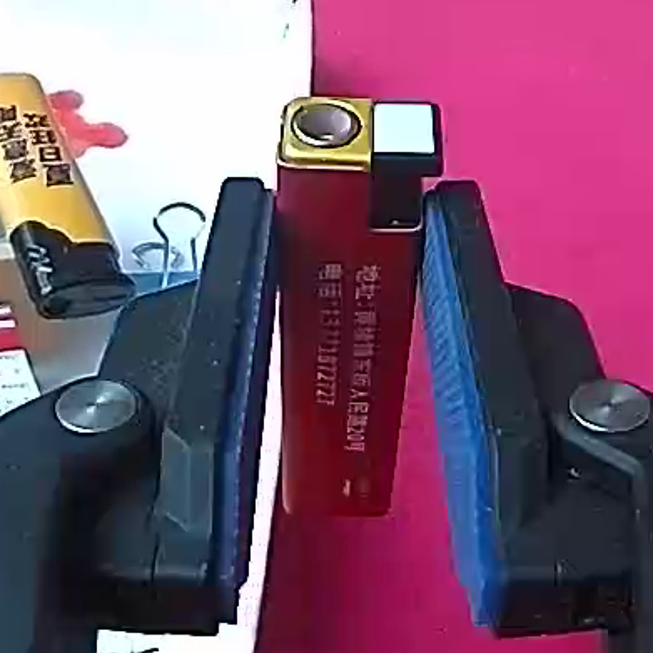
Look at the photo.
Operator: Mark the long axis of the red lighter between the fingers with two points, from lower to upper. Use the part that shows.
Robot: <335, 516> and <358, 99>
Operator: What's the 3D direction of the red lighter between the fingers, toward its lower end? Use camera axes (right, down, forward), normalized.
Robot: (-0.02, 0.65, 0.76)
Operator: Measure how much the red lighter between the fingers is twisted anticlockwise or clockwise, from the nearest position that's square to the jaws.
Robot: Clockwise by 1°
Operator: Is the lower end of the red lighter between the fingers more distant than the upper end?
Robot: Yes
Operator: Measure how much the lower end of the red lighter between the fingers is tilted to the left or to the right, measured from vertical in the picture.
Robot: Left by 3°
